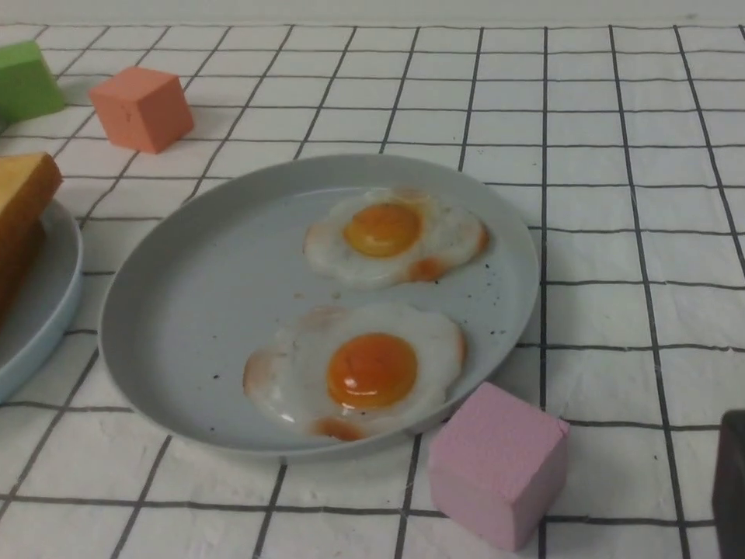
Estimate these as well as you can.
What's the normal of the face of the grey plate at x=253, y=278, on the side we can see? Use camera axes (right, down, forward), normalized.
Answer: x=-0.21, y=-0.71, z=-0.67
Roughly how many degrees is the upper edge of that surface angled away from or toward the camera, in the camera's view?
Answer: away by 49 degrees
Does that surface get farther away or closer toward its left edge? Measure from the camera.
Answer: farther away
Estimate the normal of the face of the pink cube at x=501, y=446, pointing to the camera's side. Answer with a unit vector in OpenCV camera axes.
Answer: x=-0.18, y=-0.71, z=-0.68
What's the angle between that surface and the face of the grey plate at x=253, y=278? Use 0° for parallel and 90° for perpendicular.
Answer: 2 degrees
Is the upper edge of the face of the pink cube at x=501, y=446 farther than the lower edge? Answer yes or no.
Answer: yes
